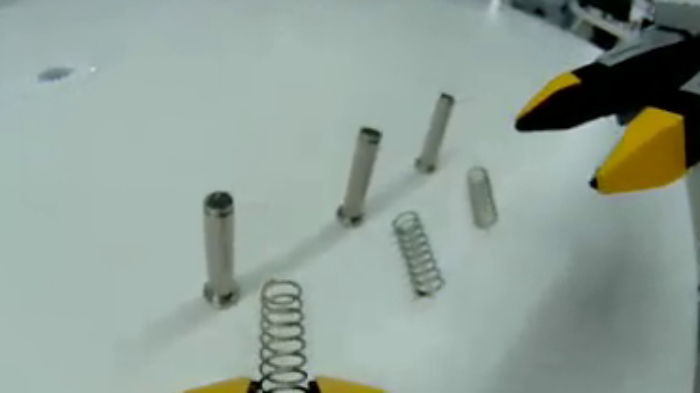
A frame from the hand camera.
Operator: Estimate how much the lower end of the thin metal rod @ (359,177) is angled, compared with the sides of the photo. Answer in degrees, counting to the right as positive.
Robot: -14
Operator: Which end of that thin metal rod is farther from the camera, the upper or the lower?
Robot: lower
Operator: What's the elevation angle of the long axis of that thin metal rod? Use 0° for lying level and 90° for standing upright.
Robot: 90°
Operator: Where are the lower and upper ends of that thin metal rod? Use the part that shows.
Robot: (347,225) and (371,128)
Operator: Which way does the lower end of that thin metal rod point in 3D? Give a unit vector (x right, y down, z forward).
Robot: [-0.19, 0.77, 0.61]
